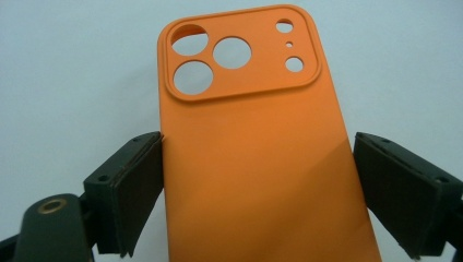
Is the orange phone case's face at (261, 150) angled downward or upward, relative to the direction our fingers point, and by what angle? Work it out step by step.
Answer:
Normal (right, down, forward): [-0.03, -0.25, -0.97]
Fingers: [0.00, -0.30, 0.95]
Result: 32 degrees upward
